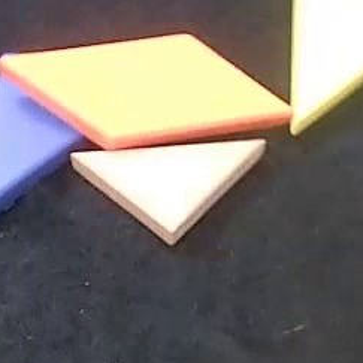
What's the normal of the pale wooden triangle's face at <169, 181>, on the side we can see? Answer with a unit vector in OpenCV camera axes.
[0.04, -0.45, -0.89]
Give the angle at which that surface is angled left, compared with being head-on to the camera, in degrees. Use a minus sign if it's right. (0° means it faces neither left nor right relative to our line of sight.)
-2
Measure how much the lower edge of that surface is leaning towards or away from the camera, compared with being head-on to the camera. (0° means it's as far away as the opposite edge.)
27° towards the camera.
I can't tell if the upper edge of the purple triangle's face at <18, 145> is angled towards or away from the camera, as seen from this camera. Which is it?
Away from the camera.
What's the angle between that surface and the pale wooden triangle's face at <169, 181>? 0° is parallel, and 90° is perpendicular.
2°.
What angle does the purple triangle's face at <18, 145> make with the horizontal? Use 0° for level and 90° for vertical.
3°.
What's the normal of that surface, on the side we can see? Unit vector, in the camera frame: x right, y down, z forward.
[0.02, -0.42, -0.91]
